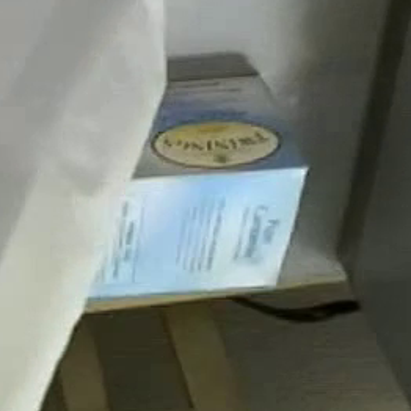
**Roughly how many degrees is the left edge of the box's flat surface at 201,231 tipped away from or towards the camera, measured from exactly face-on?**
15 degrees towards

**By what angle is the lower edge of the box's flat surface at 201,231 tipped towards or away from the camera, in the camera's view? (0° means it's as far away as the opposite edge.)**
39 degrees away

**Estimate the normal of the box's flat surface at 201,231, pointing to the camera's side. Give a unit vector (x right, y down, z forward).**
[0.20, 0.60, -0.77]

